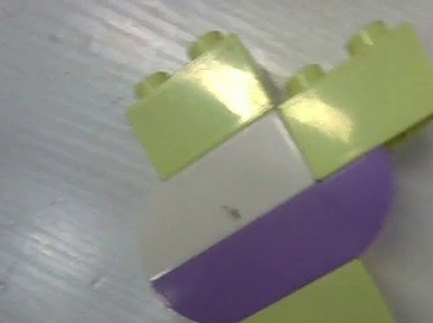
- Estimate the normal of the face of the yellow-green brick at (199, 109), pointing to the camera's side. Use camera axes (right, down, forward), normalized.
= x=-0.29, y=-0.14, z=-0.95
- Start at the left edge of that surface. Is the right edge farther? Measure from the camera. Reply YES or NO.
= NO
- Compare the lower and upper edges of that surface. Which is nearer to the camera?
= Lower
